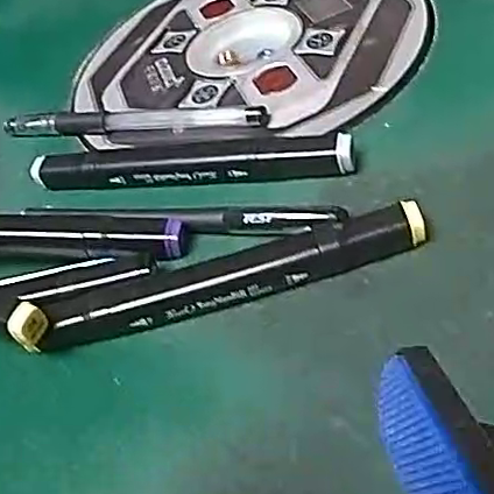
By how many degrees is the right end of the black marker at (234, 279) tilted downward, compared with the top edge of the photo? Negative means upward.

-17

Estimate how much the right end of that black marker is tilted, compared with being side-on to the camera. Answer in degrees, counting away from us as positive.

-7

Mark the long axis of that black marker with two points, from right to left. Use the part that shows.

(425, 218) and (41, 333)

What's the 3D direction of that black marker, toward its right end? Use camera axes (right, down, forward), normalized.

[0.95, -0.29, -0.09]

